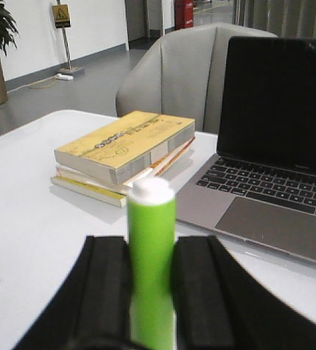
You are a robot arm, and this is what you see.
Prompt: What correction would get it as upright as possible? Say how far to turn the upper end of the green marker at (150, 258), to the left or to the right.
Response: turn it left by 3 degrees

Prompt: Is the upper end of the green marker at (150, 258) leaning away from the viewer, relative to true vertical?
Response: yes

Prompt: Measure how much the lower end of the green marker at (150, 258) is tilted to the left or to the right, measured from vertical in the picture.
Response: right by 2 degrees

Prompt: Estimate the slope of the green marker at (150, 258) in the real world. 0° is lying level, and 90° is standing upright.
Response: 78 degrees

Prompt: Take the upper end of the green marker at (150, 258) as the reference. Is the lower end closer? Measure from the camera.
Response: no

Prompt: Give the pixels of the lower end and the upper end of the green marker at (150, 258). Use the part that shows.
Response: (153, 349) and (148, 177)

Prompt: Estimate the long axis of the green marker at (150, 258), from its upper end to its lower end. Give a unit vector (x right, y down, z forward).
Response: x=0.02, y=0.95, z=0.32

